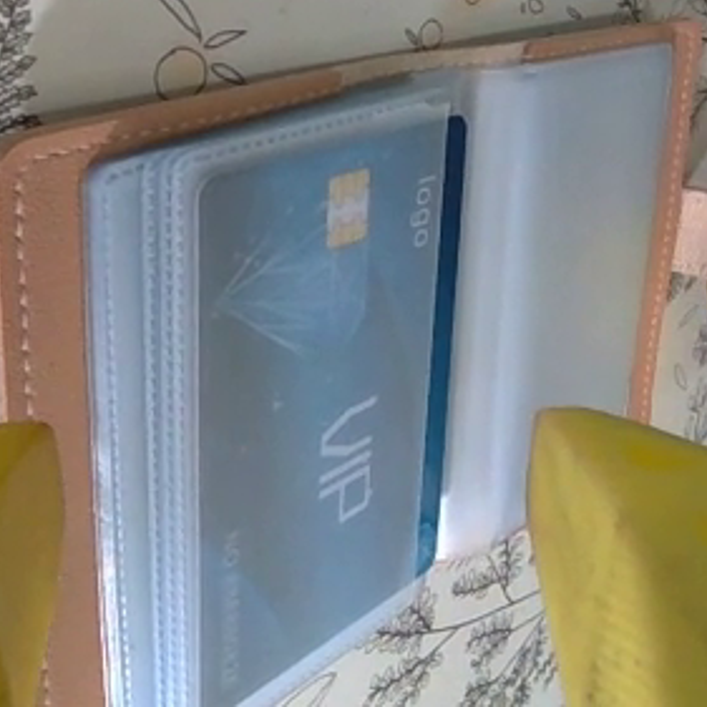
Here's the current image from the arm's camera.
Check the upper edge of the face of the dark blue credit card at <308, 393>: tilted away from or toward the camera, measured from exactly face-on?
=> Toward
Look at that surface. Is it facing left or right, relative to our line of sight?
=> Right
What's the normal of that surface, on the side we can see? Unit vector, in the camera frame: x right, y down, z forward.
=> (0.71, 0.35, -0.61)
